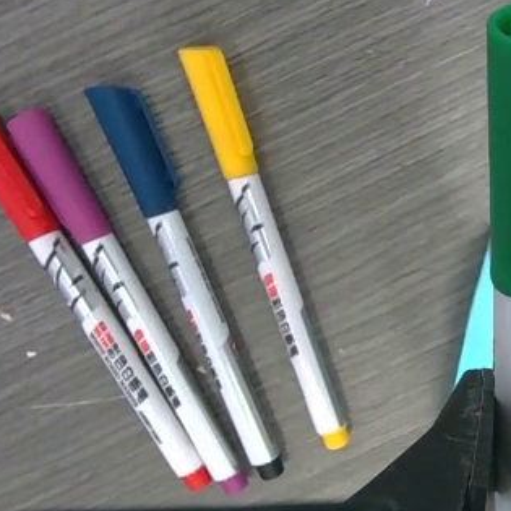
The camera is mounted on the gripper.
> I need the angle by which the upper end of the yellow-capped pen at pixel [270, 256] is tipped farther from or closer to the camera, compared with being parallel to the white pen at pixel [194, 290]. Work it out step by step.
Ends: upper [197, 45]; lower [338, 449]
Axis, lower to upper (right, down, forward): (-0.31, -0.94, -0.15)
Other ends: upper [112, 82]; lower [271, 479]
Other axis, lower to upper: (-0.32, -0.94, -0.13)
Result: closer by 1 degree
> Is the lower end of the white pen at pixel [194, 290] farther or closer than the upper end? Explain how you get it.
Ends: lower [271, 479]; upper [112, 82]
Axis, upper to lower (right, down, forward): (0.32, 0.94, 0.13)
Result: farther
